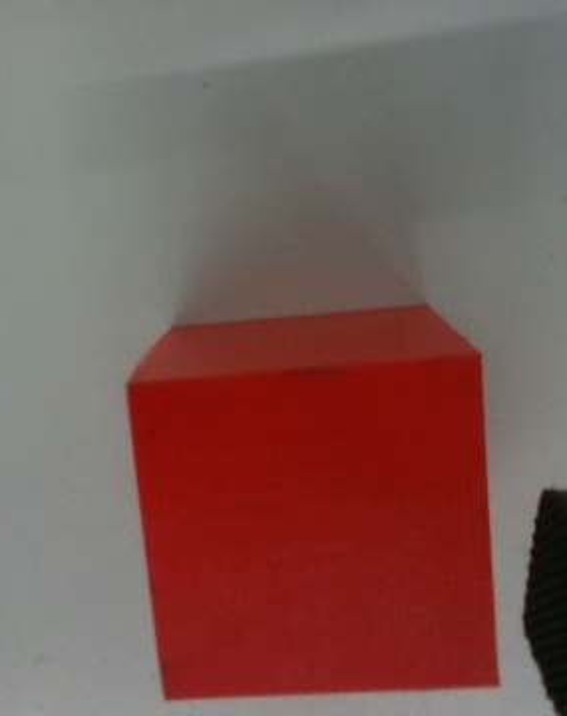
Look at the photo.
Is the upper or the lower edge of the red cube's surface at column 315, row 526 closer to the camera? upper
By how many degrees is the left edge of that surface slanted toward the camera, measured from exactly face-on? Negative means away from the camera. 5
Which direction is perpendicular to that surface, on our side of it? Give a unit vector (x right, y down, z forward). [0.05, 0.14, -0.99]
